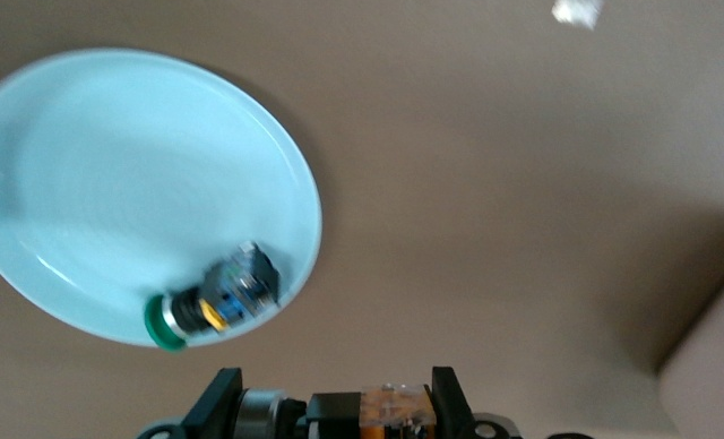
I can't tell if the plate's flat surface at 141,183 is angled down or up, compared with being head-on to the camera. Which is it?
down

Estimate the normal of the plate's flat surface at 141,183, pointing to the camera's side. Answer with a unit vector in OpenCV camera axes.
x=0.13, y=0.48, z=-0.87

